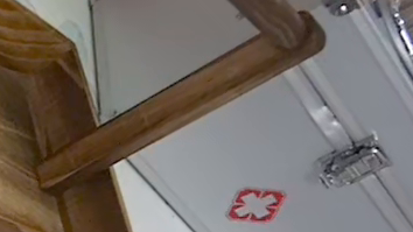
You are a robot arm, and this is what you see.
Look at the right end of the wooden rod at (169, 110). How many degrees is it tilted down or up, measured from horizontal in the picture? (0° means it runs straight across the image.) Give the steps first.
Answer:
Ends: right (319, 25); left (39, 183)
Result: 29 deg up.
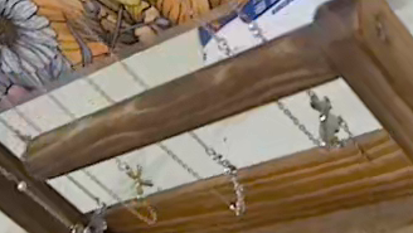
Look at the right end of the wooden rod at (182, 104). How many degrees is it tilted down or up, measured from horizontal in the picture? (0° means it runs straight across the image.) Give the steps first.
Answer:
Ends: right (330, 48); left (25, 163)
Result: 21 deg up.
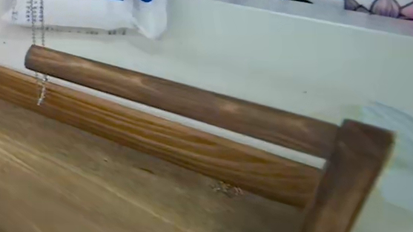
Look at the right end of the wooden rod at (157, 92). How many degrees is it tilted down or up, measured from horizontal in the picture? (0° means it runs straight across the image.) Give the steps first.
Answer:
Ends: right (335, 142); left (25, 55)
Result: 16 deg down.
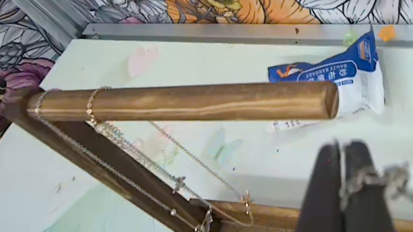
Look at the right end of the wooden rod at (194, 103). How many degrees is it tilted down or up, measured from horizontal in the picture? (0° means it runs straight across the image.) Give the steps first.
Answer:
Ends: right (337, 100); left (24, 107)
Result: 1 deg up.
